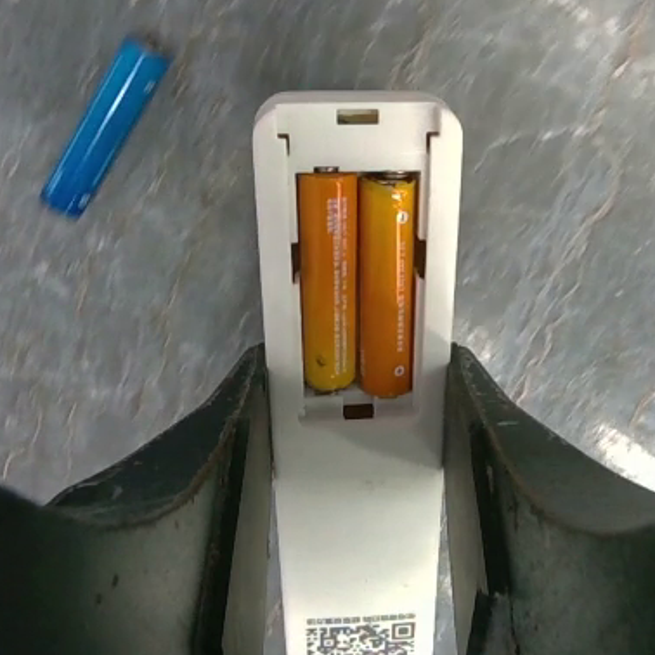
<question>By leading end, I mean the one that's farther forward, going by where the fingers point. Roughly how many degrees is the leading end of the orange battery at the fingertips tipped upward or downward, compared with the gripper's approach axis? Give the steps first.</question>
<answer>Ends: upper (330,170); lower (328,390)
Axis, lower to upper (right, down, forward): [0.00, -0.90, -0.44]
Fingers: [0.04, -0.81, 0.59]
Result: 62° up</answer>
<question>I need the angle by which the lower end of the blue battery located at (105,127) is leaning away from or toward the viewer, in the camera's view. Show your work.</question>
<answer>Ends: lower (58,210); upper (152,44)
Axis, upper to lower (right, down, forward): [-0.56, 0.74, 0.37]
Result: 18° away</answer>
